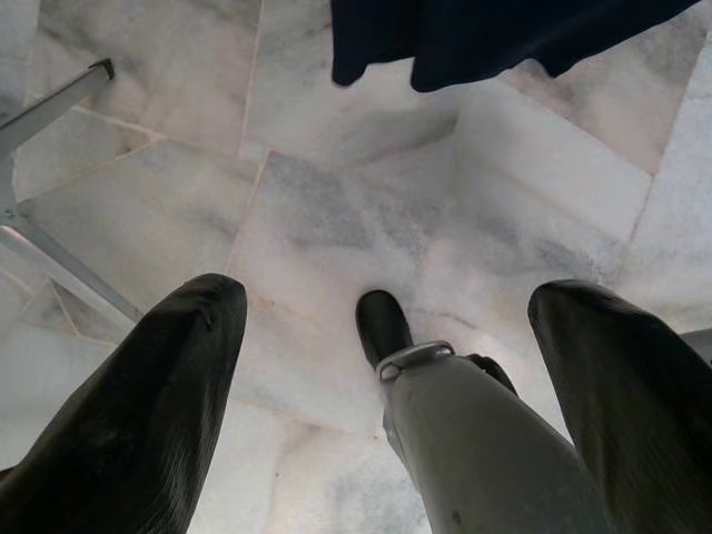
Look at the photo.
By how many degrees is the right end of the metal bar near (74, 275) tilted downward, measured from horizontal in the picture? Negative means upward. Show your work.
Ends: right (136, 322); left (2, 221)
Result: 37
